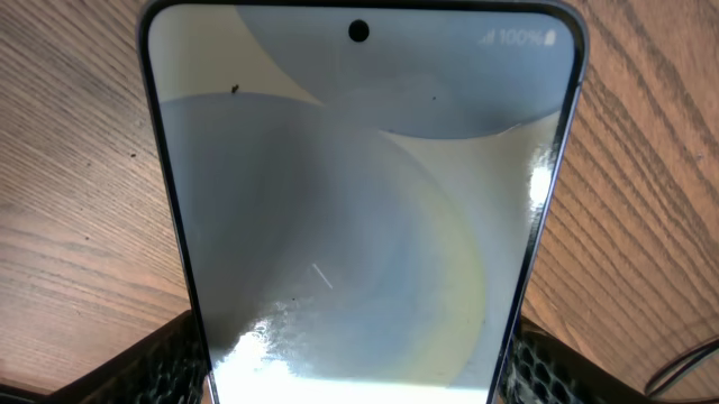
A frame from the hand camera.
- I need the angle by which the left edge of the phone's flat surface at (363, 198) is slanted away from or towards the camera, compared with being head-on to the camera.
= Away by 2°
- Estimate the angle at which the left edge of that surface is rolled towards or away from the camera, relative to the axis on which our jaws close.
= Away by 2°
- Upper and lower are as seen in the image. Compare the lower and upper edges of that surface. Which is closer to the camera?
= Upper
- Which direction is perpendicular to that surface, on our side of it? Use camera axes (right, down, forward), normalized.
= [-0.04, 0.39, -0.92]
